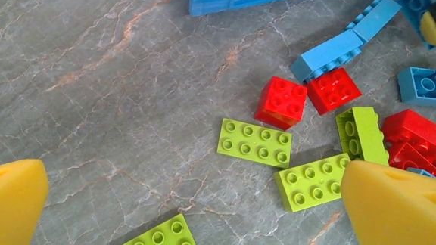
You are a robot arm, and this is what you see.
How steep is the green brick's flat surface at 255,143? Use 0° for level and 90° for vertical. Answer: 1°
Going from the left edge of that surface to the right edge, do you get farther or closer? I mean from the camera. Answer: farther
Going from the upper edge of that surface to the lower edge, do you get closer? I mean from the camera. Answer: yep
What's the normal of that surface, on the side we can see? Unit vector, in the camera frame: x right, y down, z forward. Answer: (0.11, -0.23, -0.97)
